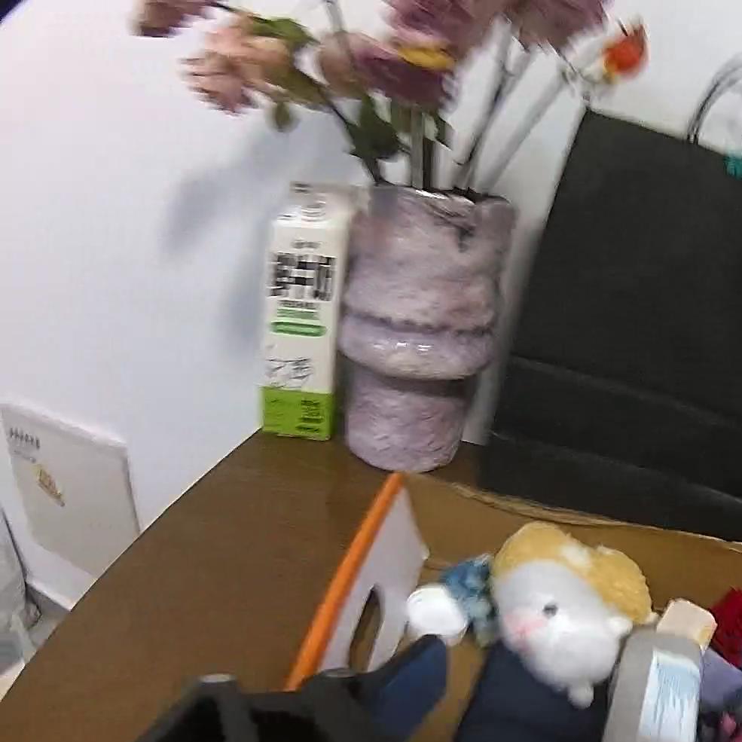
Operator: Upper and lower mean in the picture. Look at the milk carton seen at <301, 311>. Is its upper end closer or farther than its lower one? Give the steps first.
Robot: Ends: upper <314, 183>; lower <300, 440>
Axis, lower to upper (right, down, forward): (0.04, -0.94, -0.33)
Result: Closer
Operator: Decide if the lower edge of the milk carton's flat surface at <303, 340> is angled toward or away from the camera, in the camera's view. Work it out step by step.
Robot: Normal (right, down, forward): (-0.21, 0.33, -0.92)
Result: Away from the camera
